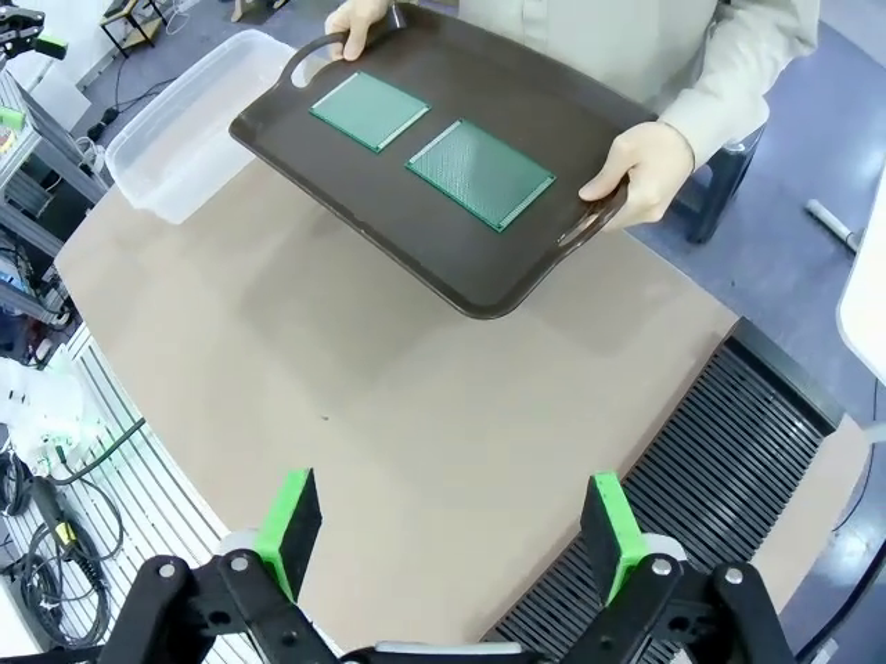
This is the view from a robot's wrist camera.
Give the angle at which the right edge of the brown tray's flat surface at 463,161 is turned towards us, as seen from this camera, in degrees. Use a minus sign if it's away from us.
5

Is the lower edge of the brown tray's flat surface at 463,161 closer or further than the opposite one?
Closer

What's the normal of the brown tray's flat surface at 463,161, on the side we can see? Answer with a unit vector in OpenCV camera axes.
[-0.10, -0.35, -0.93]

